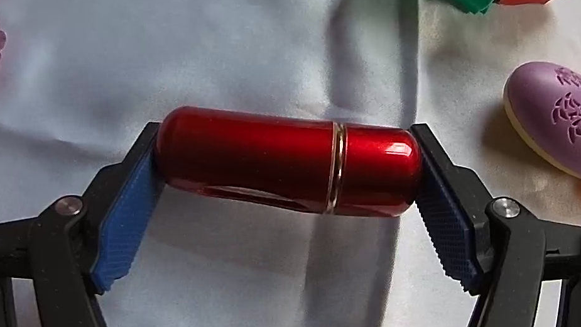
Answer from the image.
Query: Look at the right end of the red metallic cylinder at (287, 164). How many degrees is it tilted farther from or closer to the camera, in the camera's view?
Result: closer by 2°
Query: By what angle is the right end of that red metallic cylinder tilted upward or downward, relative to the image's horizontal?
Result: down by 9°
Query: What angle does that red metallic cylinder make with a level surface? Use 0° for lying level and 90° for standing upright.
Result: 5°
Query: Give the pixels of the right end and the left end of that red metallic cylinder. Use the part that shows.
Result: (420, 179) and (156, 138)
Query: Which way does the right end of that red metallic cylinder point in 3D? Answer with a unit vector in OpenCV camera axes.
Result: x=0.99, y=0.16, z=-0.02
